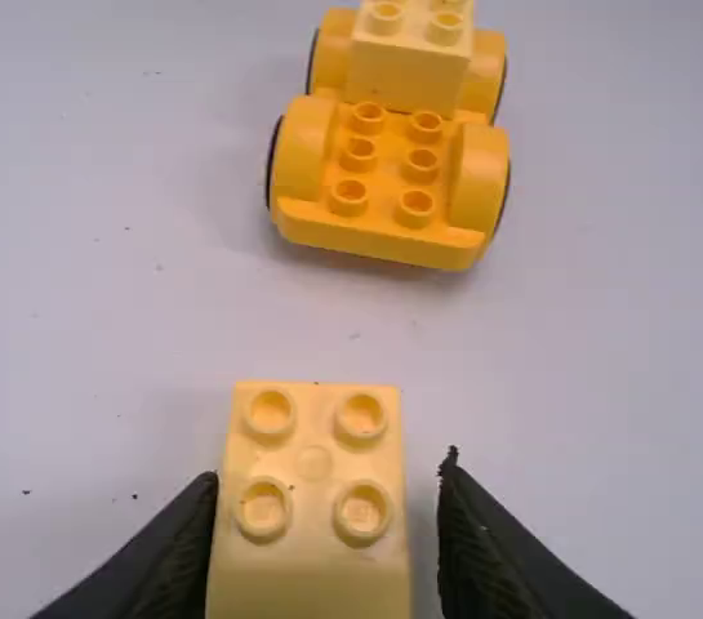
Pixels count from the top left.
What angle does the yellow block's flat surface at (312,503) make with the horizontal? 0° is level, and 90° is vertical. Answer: 3 degrees
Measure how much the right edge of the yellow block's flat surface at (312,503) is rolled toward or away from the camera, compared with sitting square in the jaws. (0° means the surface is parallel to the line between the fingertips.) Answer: 3 degrees away
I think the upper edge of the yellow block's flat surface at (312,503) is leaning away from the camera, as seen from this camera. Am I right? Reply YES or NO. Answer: YES
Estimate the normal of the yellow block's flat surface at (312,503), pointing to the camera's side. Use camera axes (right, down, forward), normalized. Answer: (0.09, -0.51, -0.85)
